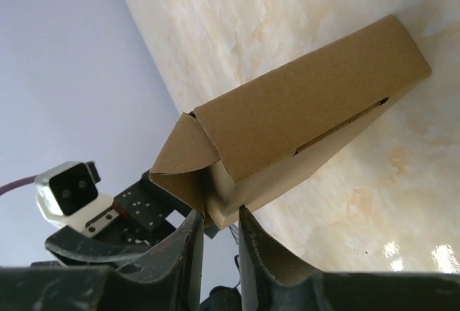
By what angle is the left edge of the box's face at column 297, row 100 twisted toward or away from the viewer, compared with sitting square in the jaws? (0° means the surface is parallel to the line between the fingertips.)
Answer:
0°
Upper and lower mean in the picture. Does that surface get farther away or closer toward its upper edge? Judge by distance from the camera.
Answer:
farther away
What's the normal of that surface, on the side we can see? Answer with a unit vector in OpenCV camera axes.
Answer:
(0.02, -0.25, -0.97)
